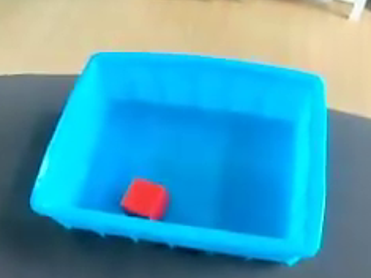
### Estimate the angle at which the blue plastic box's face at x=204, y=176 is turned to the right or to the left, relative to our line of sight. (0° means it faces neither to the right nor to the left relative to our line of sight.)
2° left

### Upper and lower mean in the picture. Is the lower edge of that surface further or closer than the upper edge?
closer

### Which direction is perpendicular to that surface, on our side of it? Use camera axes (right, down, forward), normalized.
(-0.08, -0.52, -0.85)

